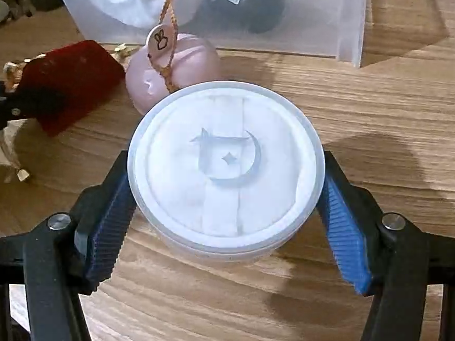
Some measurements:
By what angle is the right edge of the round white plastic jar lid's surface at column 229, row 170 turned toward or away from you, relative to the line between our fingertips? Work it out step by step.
Normal (right, down, forward): (-0.01, -0.44, -0.90)
Line between the fingertips: (1.00, 0.00, 0.01)
Result: 1 degree toward
